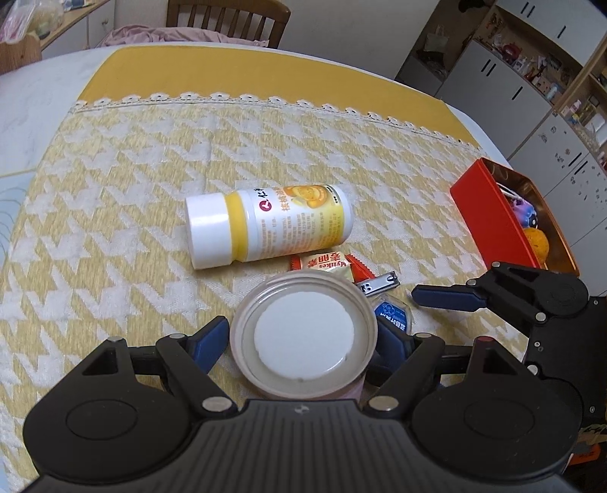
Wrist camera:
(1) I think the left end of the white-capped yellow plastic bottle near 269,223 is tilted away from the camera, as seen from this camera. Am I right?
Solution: nope
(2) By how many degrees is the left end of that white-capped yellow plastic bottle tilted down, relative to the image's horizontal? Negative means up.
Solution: 8
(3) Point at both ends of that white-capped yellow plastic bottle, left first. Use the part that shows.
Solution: 187,237 and 352,212
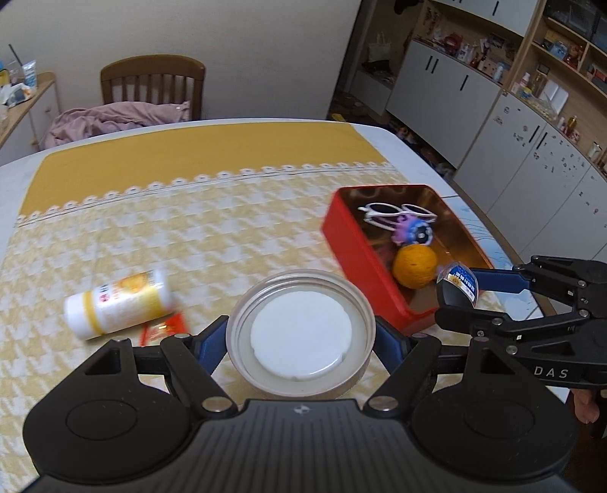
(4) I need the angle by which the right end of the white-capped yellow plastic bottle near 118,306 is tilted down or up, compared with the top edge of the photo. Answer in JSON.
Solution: {"direction": "up", "degrees": 18}
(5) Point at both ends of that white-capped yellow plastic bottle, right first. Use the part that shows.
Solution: 171,289 and 67,323
